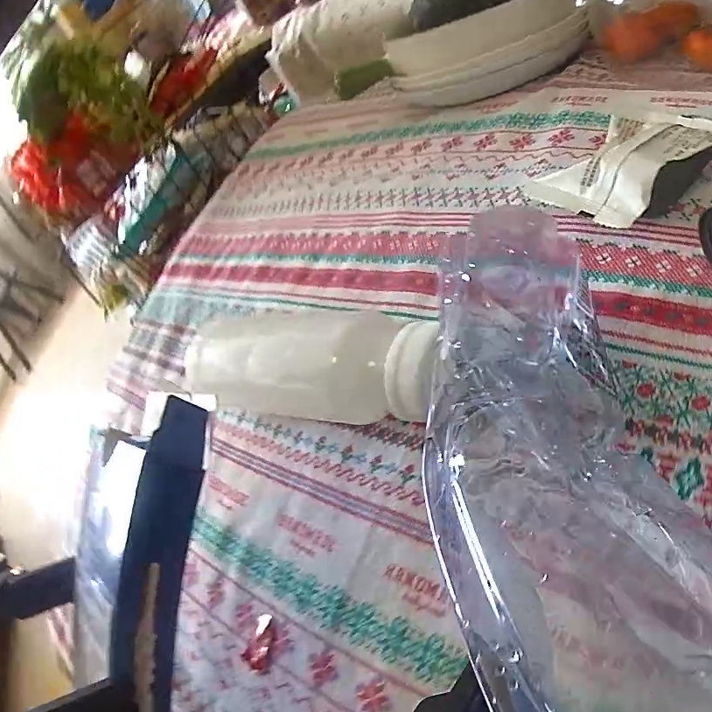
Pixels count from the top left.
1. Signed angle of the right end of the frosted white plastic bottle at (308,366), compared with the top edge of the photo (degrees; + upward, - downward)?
-2
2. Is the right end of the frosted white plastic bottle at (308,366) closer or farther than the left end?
closer
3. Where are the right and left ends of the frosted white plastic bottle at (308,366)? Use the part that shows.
(433,373) and (185,365)
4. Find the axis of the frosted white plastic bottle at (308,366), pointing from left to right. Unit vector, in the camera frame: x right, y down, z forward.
(0.79, 0.05, -0.61)
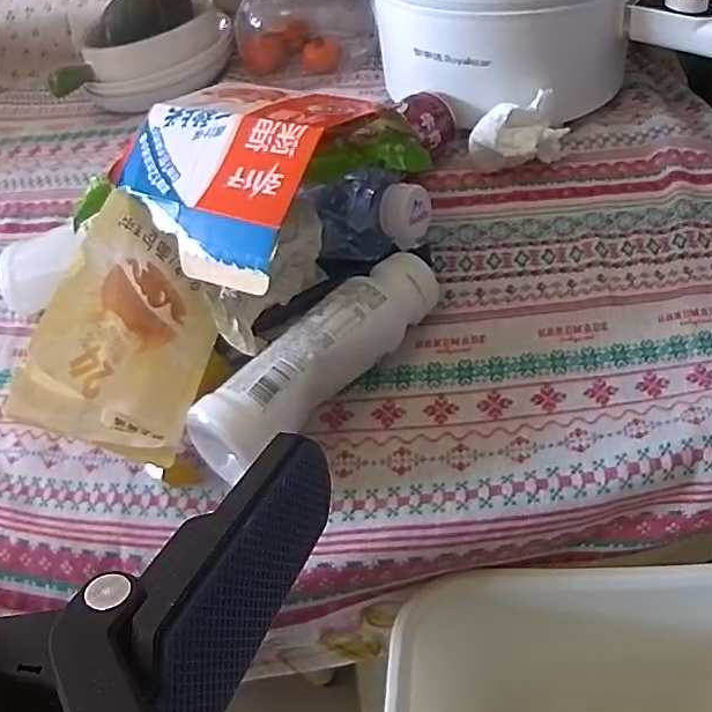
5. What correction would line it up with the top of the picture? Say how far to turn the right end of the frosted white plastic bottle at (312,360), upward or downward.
turn it down by 39°
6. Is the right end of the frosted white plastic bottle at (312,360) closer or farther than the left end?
farther
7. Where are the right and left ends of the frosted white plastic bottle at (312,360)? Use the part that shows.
(429,267) and (198,455)
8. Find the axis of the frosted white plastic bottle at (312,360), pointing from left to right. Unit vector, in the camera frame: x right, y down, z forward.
(0.65, -0.54, 0.54)
